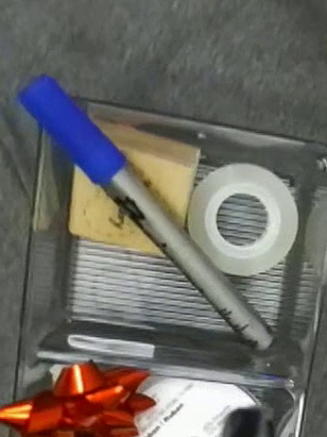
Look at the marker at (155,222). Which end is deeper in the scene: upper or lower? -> The lower end
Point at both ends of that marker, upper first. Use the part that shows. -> (29,83) and (267,346)
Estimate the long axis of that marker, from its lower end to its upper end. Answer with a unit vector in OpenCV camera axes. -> [-0.60, -0.69, -0.41]
